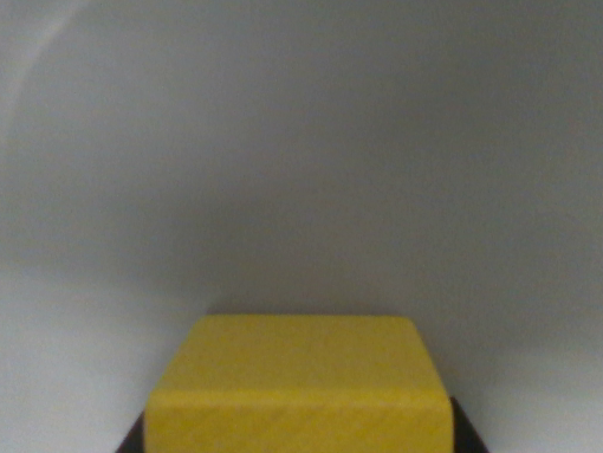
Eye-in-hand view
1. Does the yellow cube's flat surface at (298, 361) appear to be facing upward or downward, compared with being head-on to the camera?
Up.
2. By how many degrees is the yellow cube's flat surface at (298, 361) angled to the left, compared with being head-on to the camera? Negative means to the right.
0
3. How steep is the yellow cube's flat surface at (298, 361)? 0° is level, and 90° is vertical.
87°.
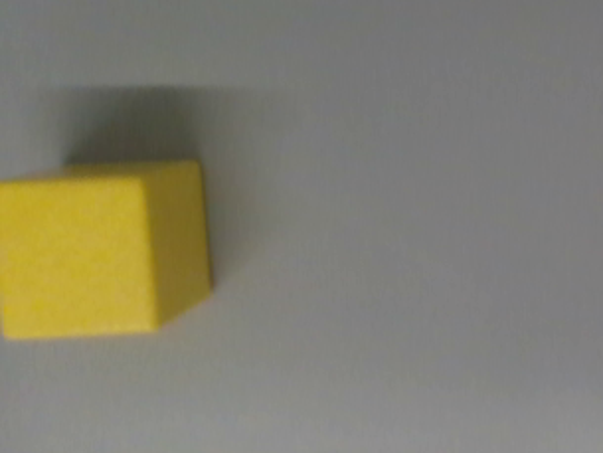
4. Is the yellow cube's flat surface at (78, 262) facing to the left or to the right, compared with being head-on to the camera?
Left.
